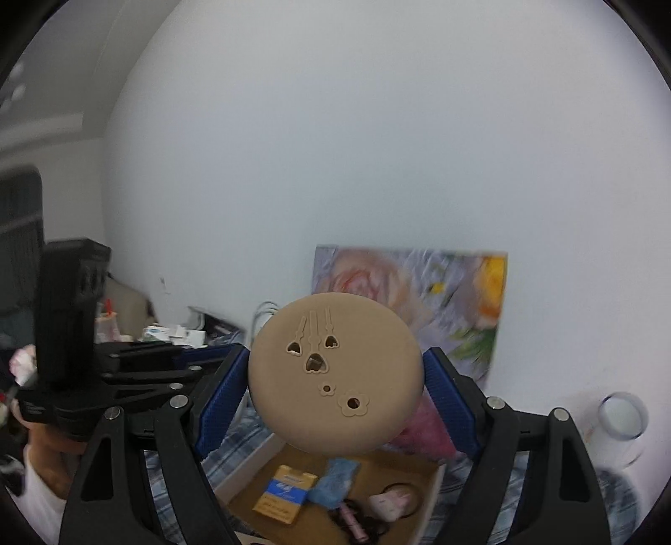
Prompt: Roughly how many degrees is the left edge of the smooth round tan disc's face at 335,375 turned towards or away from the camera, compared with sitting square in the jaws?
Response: 4° towards.

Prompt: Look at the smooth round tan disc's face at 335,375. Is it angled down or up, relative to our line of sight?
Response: Up.

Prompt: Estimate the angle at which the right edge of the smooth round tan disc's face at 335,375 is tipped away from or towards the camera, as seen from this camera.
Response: 5° away.

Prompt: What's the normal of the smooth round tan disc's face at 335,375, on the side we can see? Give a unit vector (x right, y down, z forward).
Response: x=0.08, y=-0.65, z=-0.75

